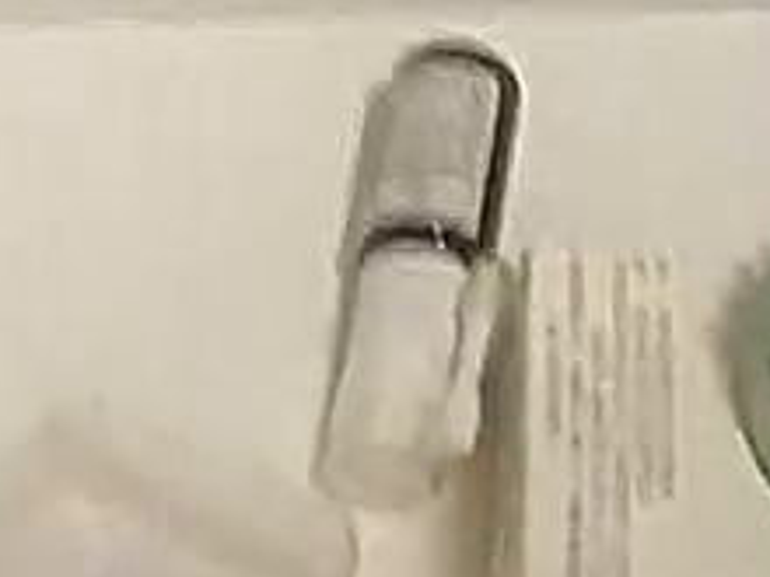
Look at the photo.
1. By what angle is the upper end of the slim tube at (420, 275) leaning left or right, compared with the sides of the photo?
Right by 10 degrees.
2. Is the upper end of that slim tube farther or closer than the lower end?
Farther.
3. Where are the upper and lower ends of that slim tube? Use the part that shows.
(459, 35) and (379, 514)
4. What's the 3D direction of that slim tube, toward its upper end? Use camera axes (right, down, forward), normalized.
x=0.15, y=-0.86, z=0.49
